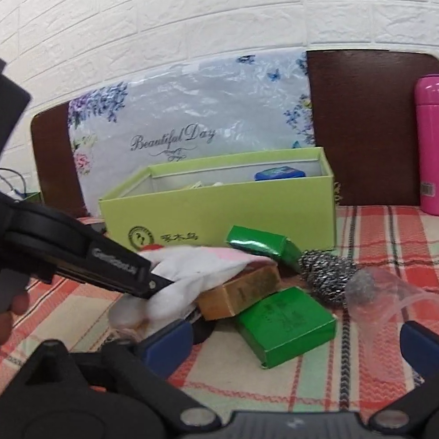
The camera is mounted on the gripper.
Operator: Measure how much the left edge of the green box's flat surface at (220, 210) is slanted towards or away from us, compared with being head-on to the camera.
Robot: Away by 13 degrees
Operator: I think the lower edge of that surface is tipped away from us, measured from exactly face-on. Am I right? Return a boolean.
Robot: True
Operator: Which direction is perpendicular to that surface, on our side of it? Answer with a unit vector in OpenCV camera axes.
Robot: x=-0.21, y=0.41, z=-0.89
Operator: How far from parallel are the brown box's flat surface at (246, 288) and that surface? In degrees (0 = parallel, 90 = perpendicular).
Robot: 63 degrees
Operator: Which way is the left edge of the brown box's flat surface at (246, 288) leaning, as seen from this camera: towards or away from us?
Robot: Towards
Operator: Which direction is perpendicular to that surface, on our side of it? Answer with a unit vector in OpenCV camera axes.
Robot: x=0.72, y=-0.02, z=-0.70
